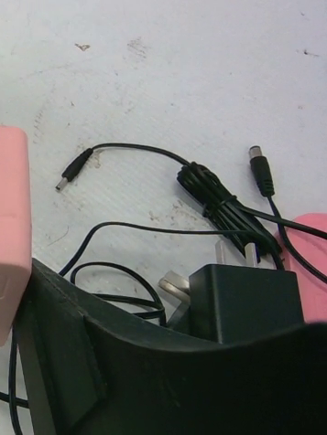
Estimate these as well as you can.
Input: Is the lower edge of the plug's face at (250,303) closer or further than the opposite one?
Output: closer
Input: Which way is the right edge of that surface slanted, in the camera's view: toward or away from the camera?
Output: away from the camera
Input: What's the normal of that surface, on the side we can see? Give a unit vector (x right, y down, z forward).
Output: [0.26, -0.39, -0.88]
